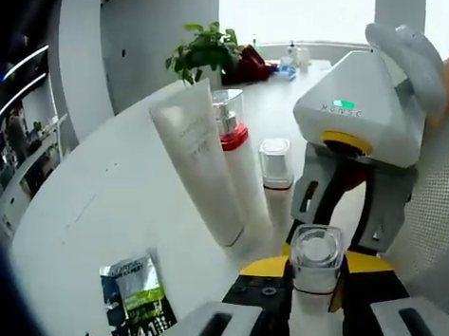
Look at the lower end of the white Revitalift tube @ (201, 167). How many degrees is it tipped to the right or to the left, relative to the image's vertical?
To the right by 20 deg.
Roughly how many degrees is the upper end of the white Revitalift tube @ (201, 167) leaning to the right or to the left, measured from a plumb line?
To the left by 1 deg.
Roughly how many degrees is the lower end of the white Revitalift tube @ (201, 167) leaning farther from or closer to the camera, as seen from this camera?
Farther from the camera by 34 deg.
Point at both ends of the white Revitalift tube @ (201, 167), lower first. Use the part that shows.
(235, 243) and (178, 87)
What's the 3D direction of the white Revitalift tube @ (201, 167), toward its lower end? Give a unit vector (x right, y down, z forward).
[0.26, 0.82, 0.51]
